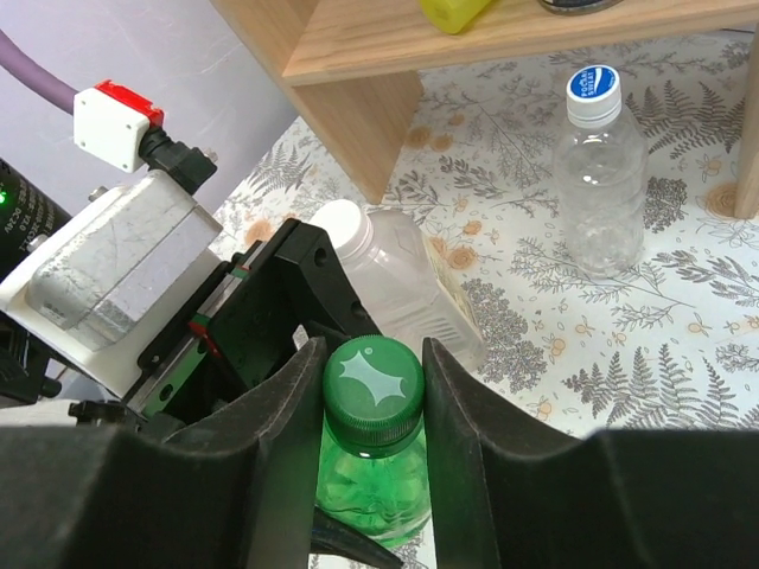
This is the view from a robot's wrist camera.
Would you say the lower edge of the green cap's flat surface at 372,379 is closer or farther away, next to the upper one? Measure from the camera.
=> Closer
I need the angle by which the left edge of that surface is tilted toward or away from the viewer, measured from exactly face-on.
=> Away by 3 degrees
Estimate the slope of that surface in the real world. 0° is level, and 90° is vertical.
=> 24 degrees
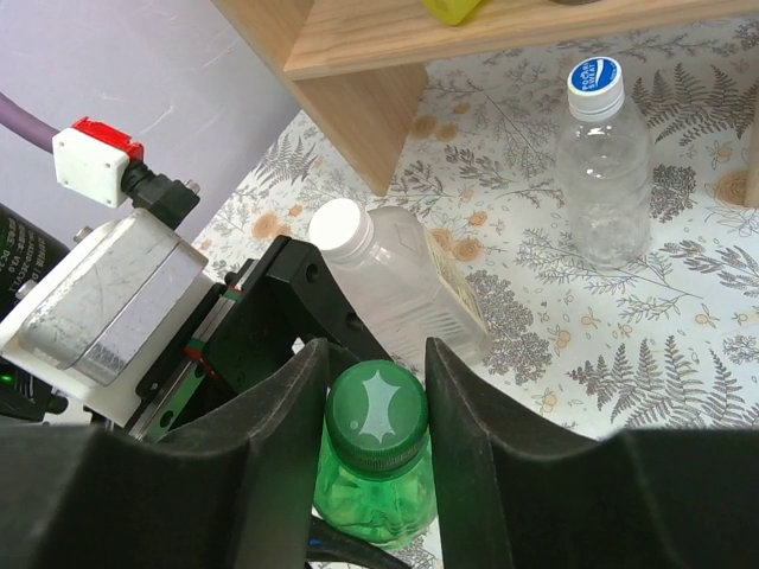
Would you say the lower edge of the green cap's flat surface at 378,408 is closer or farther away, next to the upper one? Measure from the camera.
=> Closer
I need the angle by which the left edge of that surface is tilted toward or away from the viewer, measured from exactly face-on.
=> Away by 1 degree
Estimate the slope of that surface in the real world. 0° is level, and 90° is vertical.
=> 26 degrees
